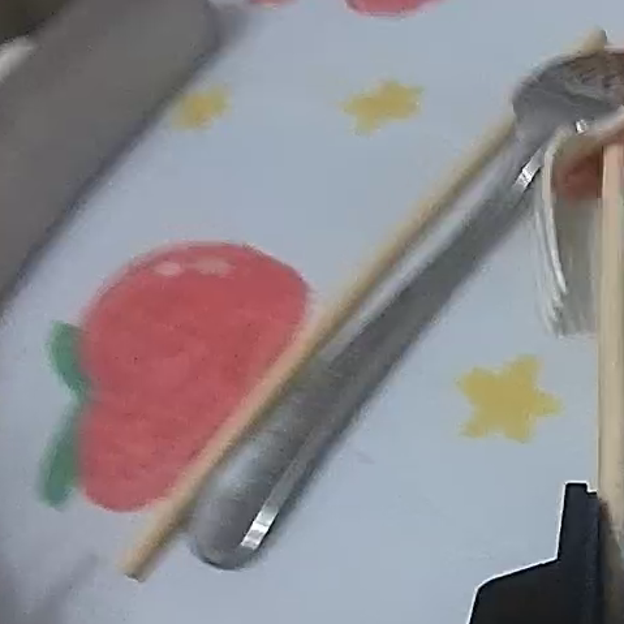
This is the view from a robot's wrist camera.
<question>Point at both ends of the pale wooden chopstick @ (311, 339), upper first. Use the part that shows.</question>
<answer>(519, 118) and (122, 571)</answer>
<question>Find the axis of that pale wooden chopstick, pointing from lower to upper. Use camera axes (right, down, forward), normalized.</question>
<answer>(0.66, -0.71, 0.27)</answer>
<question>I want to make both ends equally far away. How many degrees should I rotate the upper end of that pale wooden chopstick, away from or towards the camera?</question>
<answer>Turn it 16 degrees towards the camera.</answer>
